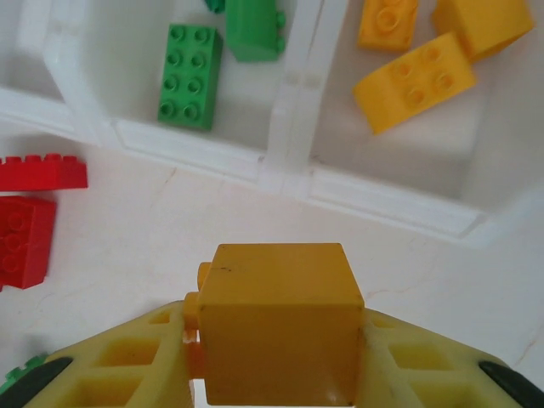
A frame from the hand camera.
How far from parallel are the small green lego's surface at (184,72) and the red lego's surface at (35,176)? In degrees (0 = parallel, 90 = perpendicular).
6°.

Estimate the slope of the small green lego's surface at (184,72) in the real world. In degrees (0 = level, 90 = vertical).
5°.

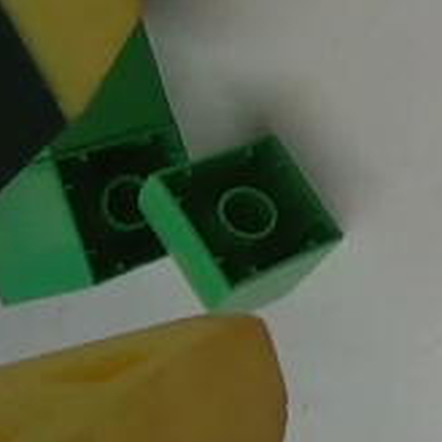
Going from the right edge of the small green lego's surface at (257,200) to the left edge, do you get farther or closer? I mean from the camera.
Closer.

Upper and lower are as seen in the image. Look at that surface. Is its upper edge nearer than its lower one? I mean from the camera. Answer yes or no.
No.

